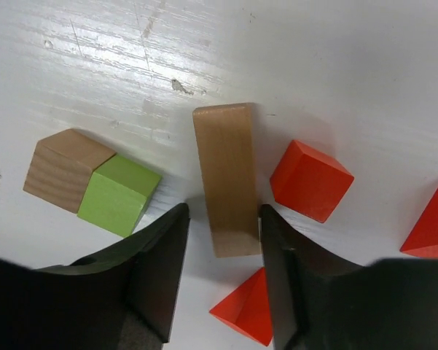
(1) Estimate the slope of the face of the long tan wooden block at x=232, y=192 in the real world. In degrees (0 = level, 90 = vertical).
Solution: 2°
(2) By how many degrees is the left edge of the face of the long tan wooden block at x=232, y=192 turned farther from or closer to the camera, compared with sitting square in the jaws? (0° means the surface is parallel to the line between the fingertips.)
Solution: 1° farther
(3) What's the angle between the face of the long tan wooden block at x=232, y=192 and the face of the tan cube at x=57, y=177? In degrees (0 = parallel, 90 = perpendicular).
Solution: 2°
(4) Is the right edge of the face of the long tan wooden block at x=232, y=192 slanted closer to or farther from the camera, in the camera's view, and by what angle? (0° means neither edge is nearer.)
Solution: 3° closer
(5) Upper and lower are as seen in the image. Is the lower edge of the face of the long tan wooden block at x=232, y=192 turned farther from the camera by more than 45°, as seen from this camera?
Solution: No
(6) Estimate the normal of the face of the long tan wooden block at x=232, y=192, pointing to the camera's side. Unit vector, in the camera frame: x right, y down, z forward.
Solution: (-0.08, 0.40, -0.91)
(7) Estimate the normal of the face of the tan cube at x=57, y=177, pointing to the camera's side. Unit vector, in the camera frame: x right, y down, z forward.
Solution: (-0.07, 0.38, -0.92)
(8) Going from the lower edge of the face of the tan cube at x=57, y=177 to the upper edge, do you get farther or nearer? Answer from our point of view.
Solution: Nearer
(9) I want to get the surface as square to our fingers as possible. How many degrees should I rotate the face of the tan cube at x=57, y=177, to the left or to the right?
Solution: 0°
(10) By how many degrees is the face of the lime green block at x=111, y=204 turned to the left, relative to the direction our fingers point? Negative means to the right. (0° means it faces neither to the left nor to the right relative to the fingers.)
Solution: 0
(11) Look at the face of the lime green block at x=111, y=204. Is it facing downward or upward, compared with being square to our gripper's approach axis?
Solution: Up
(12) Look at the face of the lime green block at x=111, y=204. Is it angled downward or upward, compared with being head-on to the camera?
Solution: Down
